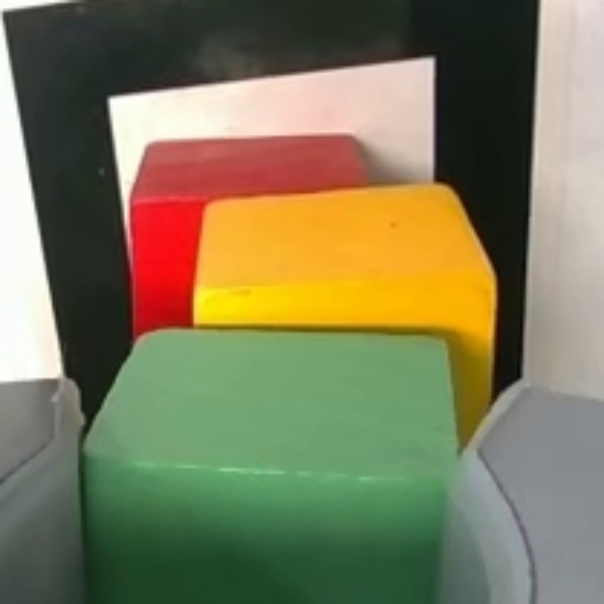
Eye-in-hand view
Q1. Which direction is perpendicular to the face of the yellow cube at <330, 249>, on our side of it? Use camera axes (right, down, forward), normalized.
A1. x=-0.02, y=-0.92, z=-0.39

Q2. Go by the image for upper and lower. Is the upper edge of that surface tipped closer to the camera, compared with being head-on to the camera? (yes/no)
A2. no

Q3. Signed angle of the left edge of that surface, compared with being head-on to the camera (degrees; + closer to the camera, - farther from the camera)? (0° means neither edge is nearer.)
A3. -2

